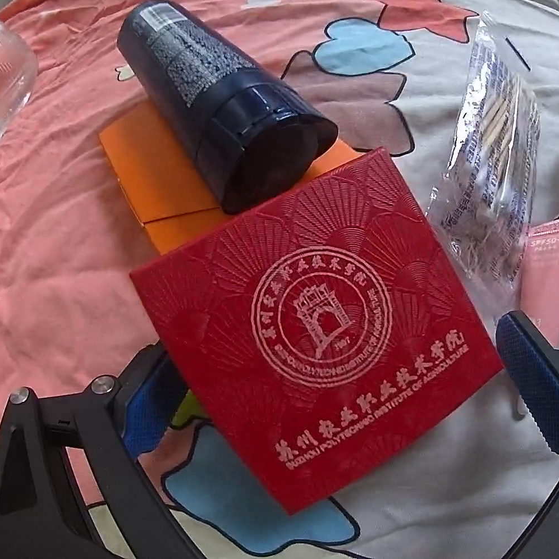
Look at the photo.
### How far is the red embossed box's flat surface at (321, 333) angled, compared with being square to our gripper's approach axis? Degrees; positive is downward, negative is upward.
-29

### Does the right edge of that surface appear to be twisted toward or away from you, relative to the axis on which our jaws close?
away from me

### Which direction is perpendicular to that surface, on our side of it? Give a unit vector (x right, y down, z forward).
[0.07, -0.04, -1.00]

